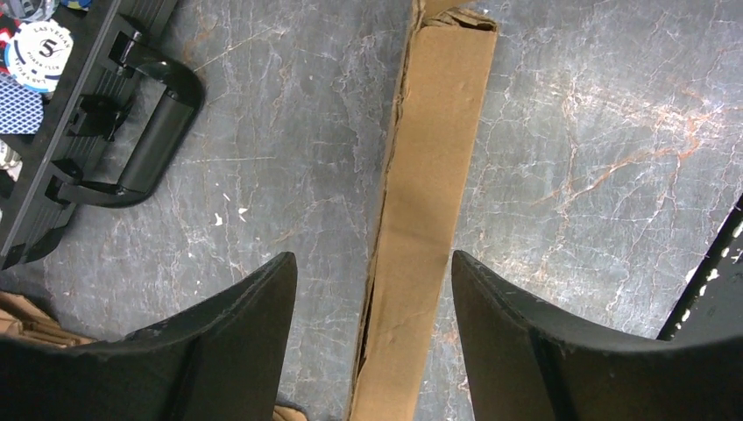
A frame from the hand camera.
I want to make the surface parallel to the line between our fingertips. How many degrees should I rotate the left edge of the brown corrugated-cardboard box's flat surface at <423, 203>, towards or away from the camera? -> Turn it towards the camera by 2 deg.
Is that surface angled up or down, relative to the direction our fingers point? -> Up.
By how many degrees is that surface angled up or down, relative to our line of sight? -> Down by 12 deg.
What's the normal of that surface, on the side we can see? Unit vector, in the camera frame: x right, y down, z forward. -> [-0.04, 0.23, -0.97]
